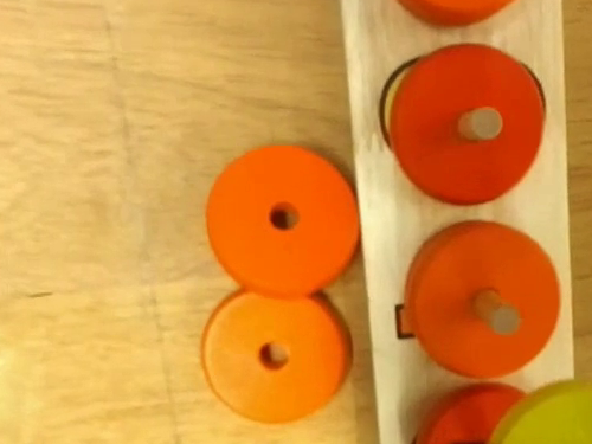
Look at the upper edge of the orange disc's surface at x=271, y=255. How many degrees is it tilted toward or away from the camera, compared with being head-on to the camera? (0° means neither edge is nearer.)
away from the camera by 8 deg
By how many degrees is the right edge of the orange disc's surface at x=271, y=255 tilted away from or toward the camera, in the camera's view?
0 deg
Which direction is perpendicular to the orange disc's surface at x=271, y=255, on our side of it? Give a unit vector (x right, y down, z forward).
(0.03, -0.18, -0.98)
